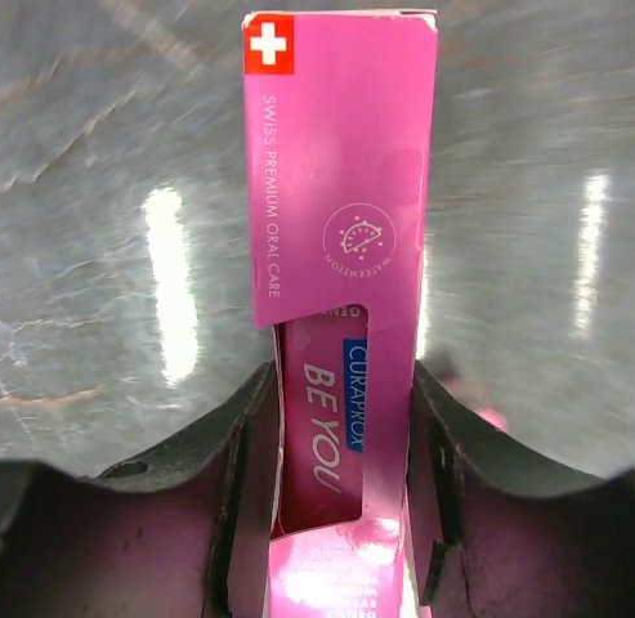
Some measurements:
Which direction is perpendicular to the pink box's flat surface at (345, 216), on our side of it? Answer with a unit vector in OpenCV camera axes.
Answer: x=-0.11, y=0.36, z=-0.93
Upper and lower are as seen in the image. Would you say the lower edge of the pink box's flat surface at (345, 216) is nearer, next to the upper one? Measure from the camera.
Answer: no
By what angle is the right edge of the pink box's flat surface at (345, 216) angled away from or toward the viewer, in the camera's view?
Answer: toward by 3°
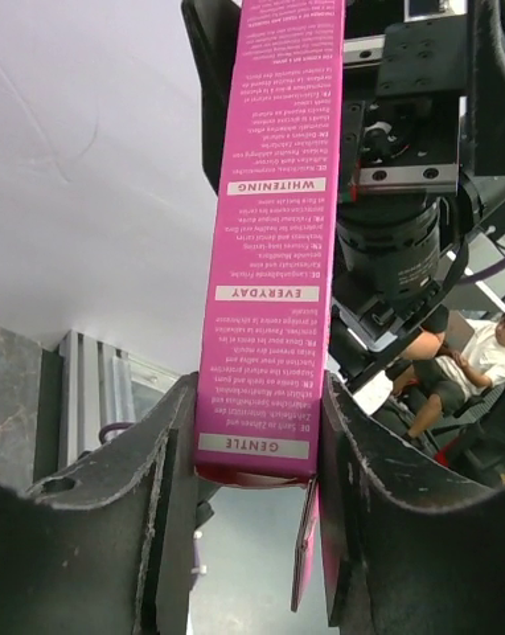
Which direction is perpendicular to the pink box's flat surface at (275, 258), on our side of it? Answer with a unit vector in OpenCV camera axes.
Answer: x=-0.23, y=-0.25, z=-0.94
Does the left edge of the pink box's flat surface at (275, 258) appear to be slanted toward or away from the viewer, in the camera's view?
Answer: away
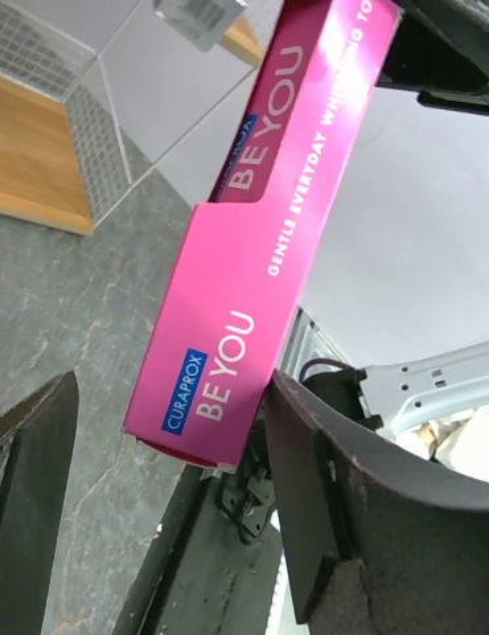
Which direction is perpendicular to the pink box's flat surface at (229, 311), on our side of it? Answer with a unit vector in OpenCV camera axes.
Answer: x=0.06, y=0.01, z=-1.00
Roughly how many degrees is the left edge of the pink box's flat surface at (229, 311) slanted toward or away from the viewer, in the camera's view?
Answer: toward by 2°
